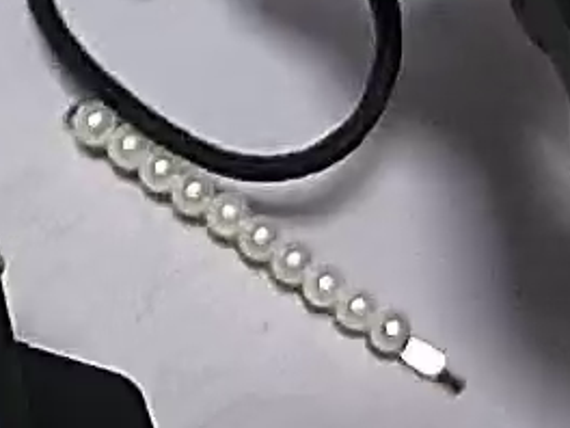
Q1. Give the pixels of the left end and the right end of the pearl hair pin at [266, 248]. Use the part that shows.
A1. [70, 108] and [462, 387]

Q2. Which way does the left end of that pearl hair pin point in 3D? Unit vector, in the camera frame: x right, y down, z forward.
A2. [-0.82, -0.57, -0.01]

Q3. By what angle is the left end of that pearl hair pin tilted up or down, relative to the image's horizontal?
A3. 35 deg up

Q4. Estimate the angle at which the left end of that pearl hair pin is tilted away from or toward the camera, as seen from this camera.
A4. 1 deg toward the camera

